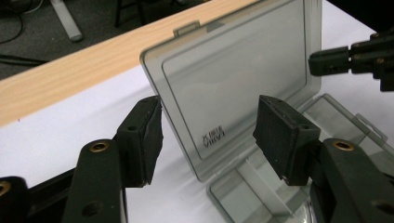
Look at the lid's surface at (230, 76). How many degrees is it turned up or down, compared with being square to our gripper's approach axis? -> down by 3 degrees
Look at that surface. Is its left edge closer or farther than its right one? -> closer
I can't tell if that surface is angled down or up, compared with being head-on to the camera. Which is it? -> down
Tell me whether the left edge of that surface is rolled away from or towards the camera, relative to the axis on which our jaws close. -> towards
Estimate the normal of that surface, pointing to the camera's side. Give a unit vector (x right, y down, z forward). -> x=0.53, y=0.30, z=-0.79
